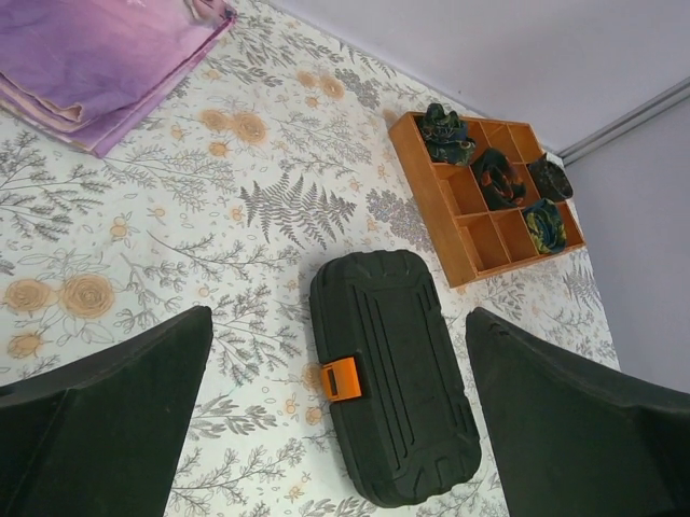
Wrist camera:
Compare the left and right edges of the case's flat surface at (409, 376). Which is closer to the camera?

The left edge

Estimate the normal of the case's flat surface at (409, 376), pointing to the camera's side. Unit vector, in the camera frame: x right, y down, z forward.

[0.52, -0.36, -0.77]

